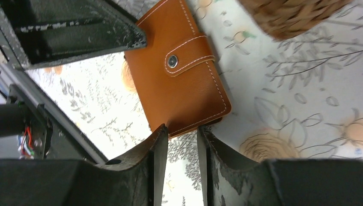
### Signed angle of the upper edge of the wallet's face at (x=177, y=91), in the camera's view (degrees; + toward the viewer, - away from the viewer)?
1

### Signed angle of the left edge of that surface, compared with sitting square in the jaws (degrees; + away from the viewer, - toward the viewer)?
31

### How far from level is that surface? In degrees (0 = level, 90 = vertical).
2°

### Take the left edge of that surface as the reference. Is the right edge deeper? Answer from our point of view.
No

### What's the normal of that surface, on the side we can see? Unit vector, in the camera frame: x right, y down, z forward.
(-0.53, 0.06, -0.84)

